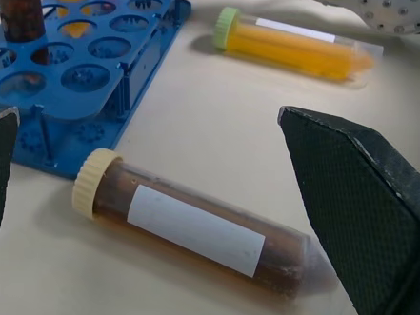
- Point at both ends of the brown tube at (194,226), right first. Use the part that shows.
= (336,286) and (78,175)
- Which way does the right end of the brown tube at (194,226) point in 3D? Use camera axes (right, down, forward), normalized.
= x=0.94, y=0.32, z=-0.11
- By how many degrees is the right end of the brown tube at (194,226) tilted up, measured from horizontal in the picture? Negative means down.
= -23
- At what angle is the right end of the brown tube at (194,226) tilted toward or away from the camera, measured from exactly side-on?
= 6° toward the camera
